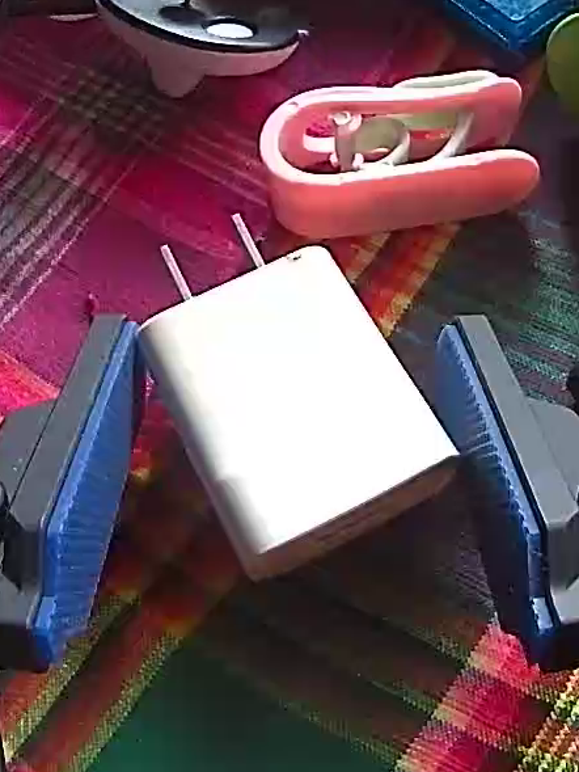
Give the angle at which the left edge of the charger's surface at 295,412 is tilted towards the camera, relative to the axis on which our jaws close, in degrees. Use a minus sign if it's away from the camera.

-4

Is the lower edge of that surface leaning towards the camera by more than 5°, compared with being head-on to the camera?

yes

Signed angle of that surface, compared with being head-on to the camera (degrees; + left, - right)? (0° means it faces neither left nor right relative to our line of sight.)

3

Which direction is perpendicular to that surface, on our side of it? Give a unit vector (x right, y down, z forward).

x=-0.05, y=-0.41, z=-0.91

